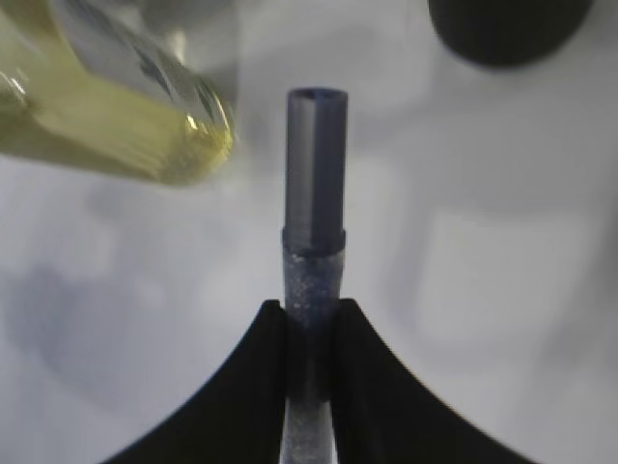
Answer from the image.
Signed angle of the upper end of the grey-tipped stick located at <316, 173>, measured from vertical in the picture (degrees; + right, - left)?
1
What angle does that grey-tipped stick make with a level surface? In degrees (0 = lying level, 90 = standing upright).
21°
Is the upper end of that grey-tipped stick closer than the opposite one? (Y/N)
Y
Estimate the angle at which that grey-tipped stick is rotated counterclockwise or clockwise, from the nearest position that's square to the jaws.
0°
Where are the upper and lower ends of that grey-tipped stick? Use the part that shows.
<317, 88> and <315, 255>
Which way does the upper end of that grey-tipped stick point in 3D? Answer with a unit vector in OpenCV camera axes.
x=0.01, y=-0.92, z=-0.39
